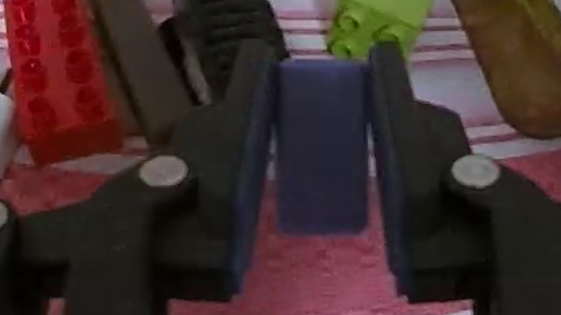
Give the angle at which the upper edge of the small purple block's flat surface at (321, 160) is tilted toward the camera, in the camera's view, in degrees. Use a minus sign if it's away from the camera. 6
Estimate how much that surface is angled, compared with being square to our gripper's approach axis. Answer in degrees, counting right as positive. 0
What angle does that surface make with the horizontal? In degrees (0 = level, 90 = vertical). 35°
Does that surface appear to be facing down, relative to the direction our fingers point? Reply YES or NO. NO
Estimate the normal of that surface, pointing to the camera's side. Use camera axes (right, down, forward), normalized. [-0.05, 0.10, -0.99]
